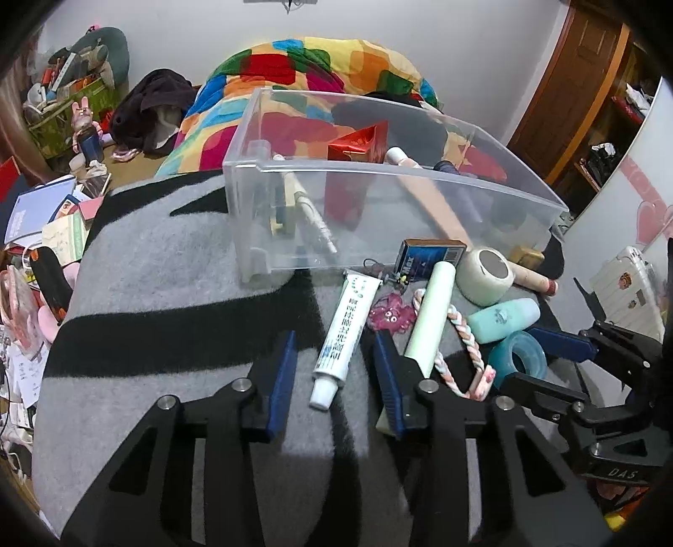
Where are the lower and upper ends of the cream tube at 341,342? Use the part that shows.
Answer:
316,409 and 364,274
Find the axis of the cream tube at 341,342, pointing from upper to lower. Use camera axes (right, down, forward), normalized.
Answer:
(-0.30, 0.69, -0.66)
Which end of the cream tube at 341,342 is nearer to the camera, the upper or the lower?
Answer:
Lower.
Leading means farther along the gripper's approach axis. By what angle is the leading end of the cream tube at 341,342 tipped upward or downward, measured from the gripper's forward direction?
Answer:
31° up.
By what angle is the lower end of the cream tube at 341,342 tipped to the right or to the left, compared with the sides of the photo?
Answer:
19° left.
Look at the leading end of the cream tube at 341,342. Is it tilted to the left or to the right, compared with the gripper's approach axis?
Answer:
Right.
